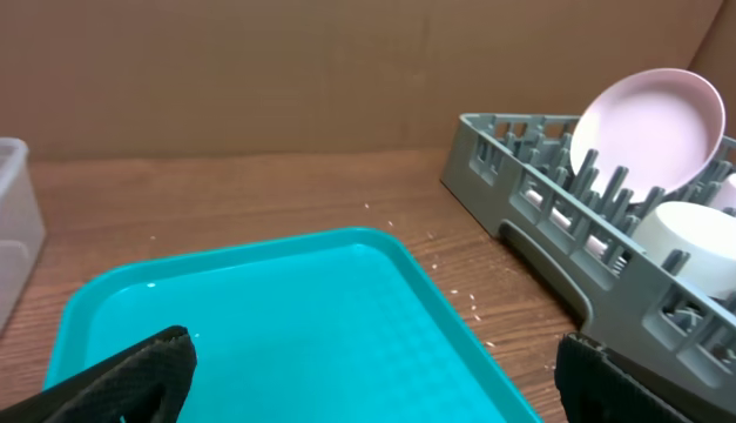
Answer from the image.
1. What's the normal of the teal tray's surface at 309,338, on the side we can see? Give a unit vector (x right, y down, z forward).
(0.12, -0.83, -0.54)
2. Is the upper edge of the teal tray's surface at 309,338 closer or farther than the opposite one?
farther
